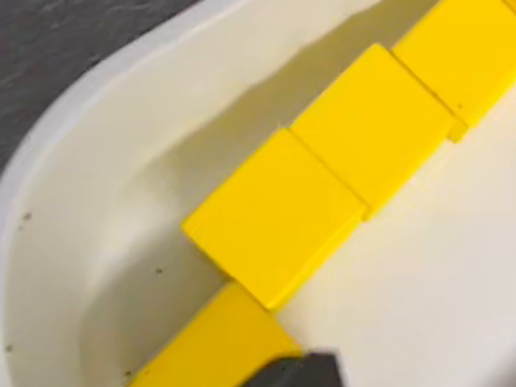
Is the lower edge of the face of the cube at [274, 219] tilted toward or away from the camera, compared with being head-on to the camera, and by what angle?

Toward by 8 degrees.

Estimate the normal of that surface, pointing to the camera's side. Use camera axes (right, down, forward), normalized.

x=-0.07, y=-0.15, z=-0.99

